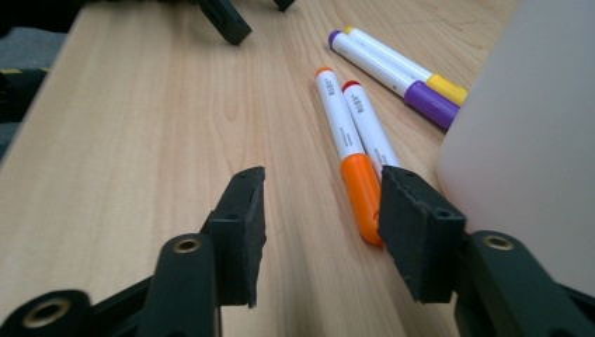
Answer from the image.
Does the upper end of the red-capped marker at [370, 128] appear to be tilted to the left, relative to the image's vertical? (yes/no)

Yes.

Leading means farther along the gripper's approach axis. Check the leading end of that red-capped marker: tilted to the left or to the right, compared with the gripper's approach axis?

To the left.

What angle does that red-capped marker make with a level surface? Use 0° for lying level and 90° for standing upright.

0 degrees.

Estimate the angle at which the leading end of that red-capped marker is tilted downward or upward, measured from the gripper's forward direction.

Upward by 34 degrees.

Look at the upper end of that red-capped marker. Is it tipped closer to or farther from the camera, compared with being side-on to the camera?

Farther from the camera.

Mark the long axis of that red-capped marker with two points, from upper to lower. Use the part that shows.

[348, 81] and [393, 175]

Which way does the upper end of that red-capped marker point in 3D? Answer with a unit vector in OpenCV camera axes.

x=-0.18, y=-0.77, z=0.61

